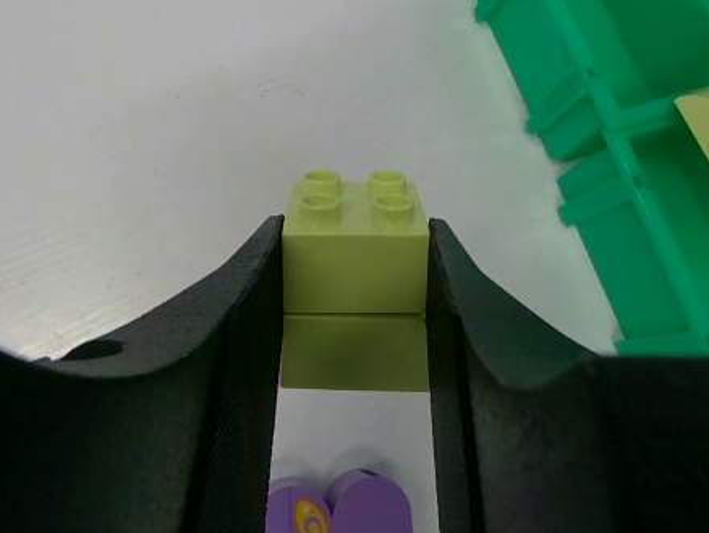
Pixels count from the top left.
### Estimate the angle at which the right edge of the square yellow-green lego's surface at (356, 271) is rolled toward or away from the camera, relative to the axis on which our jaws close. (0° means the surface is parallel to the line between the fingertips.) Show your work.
Normal (right, down, forward): x=0.00, y=0.43, z=-0.90
Line between the fingertips: x=1.00, y=0.02, z=-0.05
Result: 3 degrees away from the camera

